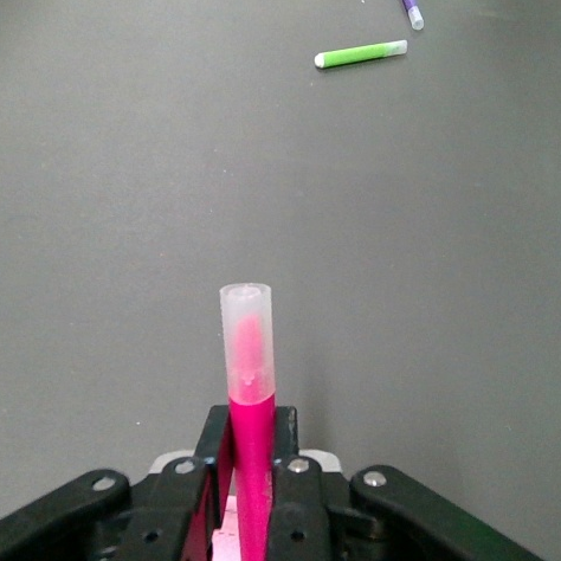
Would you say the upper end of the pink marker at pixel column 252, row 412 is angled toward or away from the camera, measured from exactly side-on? Toward.
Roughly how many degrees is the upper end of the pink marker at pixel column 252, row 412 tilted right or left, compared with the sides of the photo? Left by 1 degree.
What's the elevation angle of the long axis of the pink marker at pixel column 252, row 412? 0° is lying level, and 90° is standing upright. 40 degrees.
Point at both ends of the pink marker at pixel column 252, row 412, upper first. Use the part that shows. column 250, row 284 and column 255, row 560
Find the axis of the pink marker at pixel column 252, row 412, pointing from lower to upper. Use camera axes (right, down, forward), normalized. (-0.01, -0.99, -0.12)
